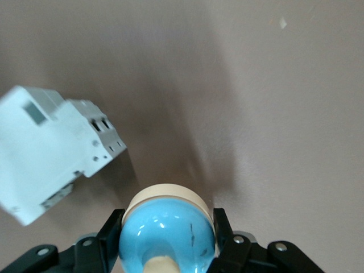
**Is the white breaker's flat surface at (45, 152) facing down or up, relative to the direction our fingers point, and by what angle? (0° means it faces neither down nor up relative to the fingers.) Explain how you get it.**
Normal (right, down, forward): [0.00, 0.14, -0.99]
Fingers: [0.00, -0.11, 0.99]
Result: 1 degree down.

